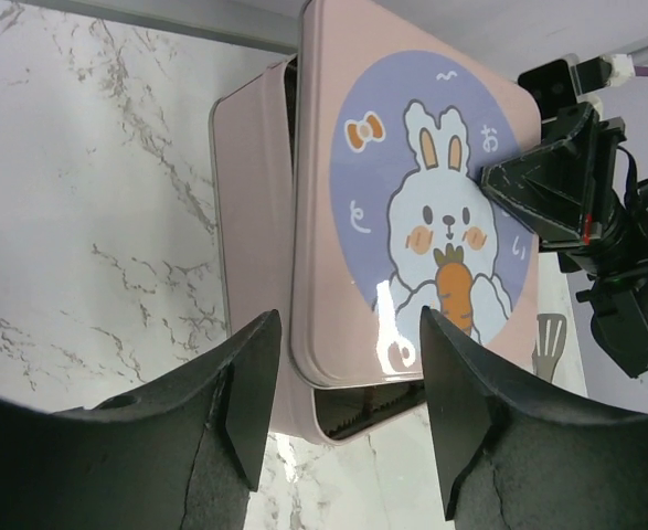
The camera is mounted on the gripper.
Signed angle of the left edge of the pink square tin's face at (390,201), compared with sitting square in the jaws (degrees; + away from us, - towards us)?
-39
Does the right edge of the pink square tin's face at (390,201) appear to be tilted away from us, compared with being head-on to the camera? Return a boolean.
True
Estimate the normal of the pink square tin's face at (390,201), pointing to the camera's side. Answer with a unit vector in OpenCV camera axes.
[0.57, -0.05, -0.82]
